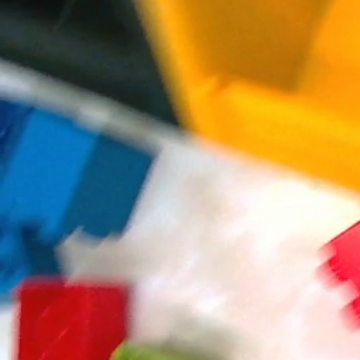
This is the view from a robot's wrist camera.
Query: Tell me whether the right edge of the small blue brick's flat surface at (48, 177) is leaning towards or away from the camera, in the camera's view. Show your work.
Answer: Normal (right, down, forward): x=-0.61, y=-0.14, z=-0.78
Result: Towards the camera
